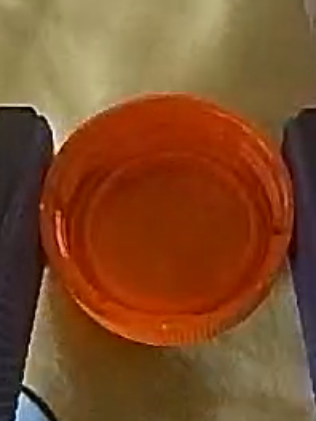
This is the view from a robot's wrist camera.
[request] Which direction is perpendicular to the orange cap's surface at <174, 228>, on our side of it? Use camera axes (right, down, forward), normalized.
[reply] (0.03, -0.05, -1.00)
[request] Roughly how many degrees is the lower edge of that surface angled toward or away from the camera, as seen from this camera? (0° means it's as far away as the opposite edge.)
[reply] toward by 2 deg
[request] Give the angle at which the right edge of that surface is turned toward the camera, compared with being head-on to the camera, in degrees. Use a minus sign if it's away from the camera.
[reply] -3
